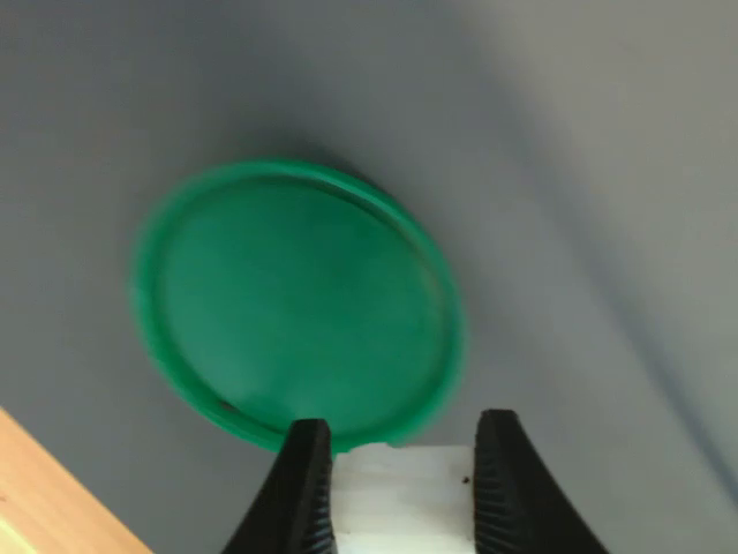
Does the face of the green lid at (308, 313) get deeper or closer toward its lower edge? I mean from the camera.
Deeper
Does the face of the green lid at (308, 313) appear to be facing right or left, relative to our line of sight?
Left
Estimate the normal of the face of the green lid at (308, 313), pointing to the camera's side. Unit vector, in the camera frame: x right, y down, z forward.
x=-0.18, y=0.44, z=-0.88
